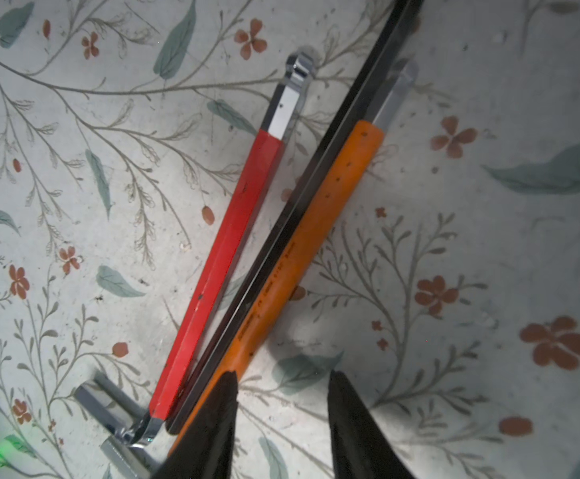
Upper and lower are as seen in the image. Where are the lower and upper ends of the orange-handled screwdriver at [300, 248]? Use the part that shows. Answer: [185, 439] and [412, 61]
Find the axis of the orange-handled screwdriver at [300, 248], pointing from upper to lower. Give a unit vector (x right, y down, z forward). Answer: x=-0.52, y=0.83, z=0.22
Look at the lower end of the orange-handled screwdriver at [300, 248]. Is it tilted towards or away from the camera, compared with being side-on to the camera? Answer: away from the camera
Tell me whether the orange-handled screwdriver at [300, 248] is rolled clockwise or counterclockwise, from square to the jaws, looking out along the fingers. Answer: clockwise
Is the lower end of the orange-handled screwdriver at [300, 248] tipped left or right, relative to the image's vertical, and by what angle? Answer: 31° left
